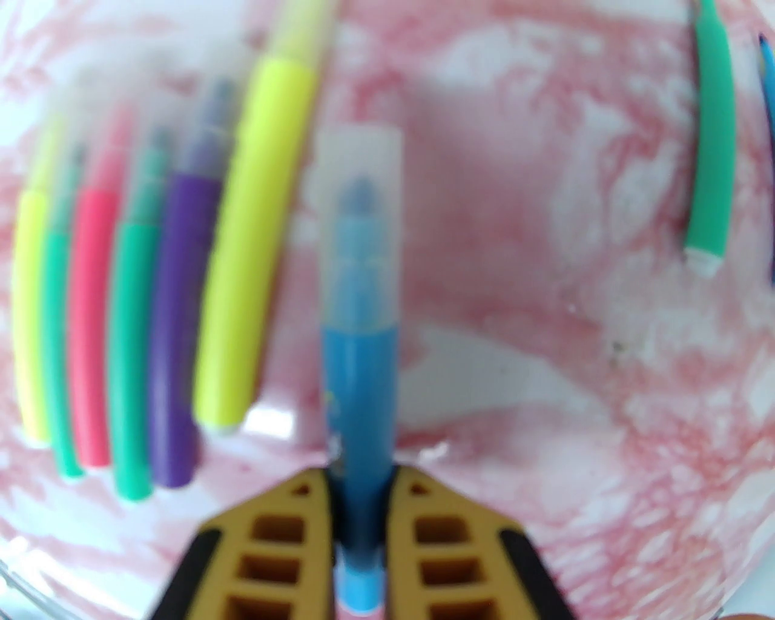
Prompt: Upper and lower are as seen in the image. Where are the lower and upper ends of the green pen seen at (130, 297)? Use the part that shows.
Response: (134, 501) and (169, 95)

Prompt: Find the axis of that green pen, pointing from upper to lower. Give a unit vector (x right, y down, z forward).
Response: x=-0.20, y=0.97, z=0.15

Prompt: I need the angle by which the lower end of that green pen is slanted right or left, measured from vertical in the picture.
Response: Left by 5°.

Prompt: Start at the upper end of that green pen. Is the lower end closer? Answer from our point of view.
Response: No.

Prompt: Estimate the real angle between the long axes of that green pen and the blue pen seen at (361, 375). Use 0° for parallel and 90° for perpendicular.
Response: 12°.

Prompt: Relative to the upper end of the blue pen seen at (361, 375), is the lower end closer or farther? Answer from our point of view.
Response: Farther.

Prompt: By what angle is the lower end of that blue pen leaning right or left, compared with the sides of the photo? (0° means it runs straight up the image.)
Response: 0°.

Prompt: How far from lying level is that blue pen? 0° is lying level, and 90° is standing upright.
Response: 2°.

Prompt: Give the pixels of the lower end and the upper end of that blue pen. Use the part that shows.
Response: (362, 614) and (360, 124)

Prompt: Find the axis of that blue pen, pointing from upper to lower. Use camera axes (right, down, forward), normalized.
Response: x=-0.01, y=0.97, z=0.25

